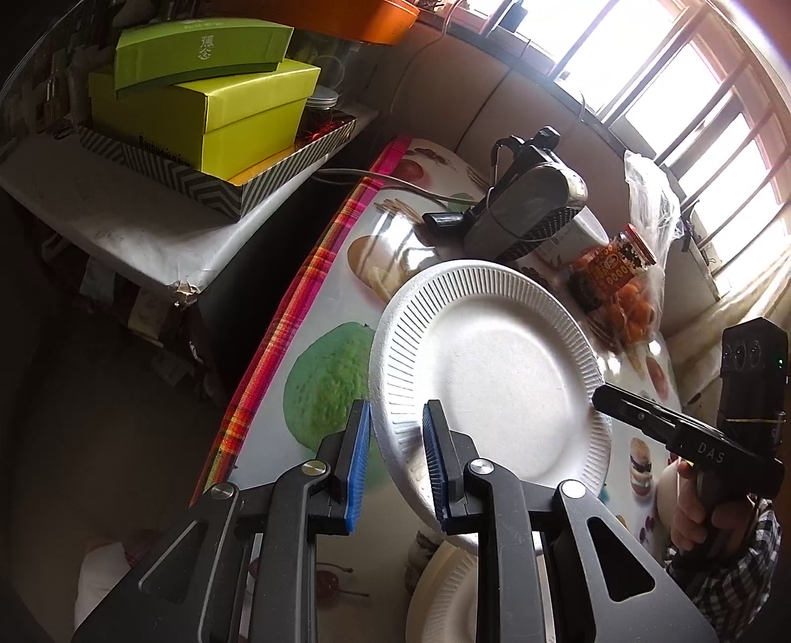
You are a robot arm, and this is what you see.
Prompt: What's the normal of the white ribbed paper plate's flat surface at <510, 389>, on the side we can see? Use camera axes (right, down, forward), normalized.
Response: (0.34, -0.45, -0.83)

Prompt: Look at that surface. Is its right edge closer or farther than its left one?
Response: farther

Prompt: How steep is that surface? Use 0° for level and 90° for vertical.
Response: 5°

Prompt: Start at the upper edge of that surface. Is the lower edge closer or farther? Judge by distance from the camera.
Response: closer

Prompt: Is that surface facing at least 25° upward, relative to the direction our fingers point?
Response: yes

